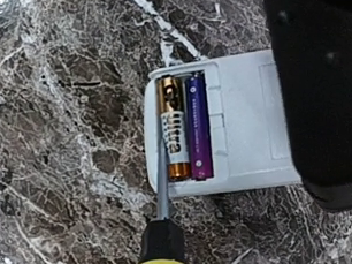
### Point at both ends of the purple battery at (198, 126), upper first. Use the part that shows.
(194, 73) and (202, 180)

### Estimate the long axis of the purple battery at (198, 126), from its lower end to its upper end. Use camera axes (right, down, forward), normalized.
[-0.06, -0.97, 0.23]

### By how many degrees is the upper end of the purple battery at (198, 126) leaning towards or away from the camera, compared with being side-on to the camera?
away from the camera by 14 degrees

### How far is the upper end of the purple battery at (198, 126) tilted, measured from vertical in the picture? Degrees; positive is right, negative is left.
-4

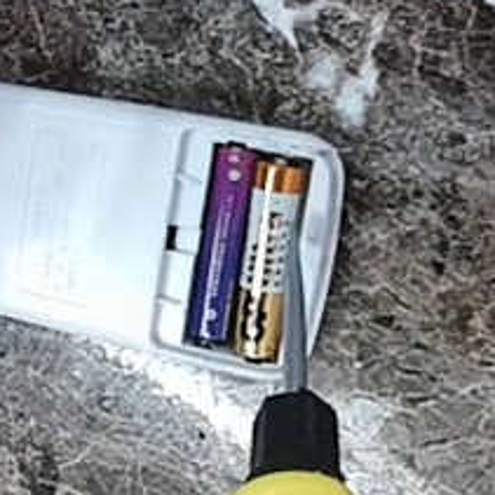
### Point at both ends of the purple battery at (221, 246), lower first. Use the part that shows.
(203, 346) and (238, 145)

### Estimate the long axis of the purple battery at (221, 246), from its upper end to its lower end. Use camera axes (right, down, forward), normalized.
[-0.17, 0.97, 0.16]

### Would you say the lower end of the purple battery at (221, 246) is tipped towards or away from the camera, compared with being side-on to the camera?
away from the camera

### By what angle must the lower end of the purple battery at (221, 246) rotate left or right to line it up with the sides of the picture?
turn it right by 10 degrees

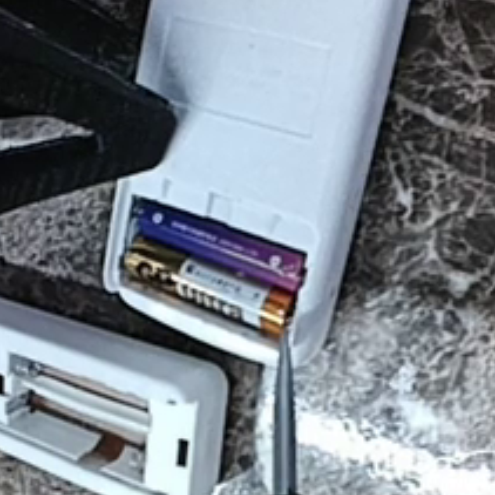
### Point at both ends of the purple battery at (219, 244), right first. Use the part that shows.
(303, 276) and (134, 212)

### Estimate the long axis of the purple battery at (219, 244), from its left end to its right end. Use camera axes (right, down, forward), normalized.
[0.87, 0.33, -0.37]

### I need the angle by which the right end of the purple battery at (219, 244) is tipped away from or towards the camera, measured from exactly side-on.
towards the camera by 24 degrees

